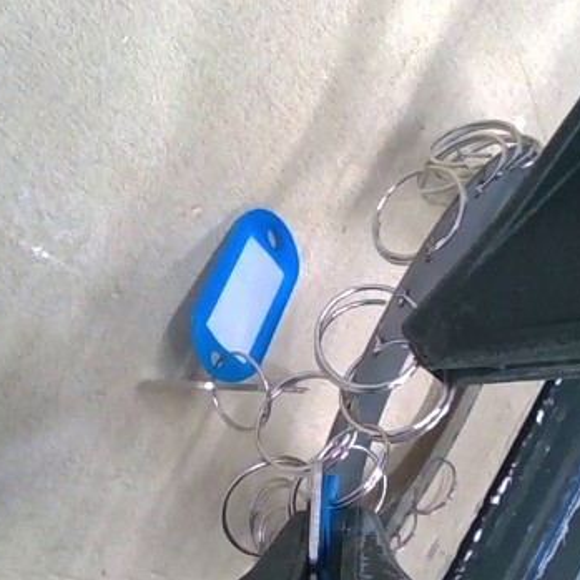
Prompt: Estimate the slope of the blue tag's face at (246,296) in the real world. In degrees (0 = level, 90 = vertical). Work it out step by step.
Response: Normal (right, down, forward): x=0.64, y=0.13, z=-0.75
Up: x=0.60, y=0.20, z=-0.78
Result: 5 deg

